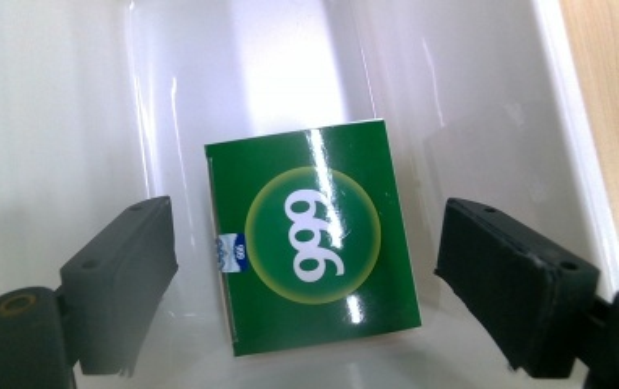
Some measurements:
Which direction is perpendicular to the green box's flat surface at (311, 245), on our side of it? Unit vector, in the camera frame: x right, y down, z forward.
[0.07, -0.08, -0.99]
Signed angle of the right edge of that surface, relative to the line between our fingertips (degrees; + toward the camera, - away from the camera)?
2
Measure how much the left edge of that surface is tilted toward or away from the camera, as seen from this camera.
Toward by 5°.
